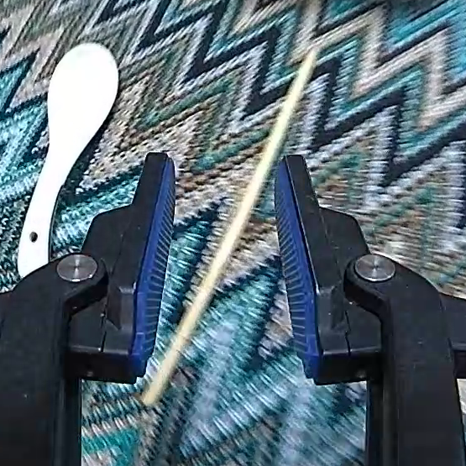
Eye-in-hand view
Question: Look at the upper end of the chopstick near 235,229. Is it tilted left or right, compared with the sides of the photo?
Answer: Right.

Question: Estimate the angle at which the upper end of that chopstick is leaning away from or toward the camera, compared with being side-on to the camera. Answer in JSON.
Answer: {"direction": "away", "degrees": 16}

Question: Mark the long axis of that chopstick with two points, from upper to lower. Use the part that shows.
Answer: 315,46 and 147,405

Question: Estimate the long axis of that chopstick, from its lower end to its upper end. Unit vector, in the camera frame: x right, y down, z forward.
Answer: (0.40, -0.88, 0.23)

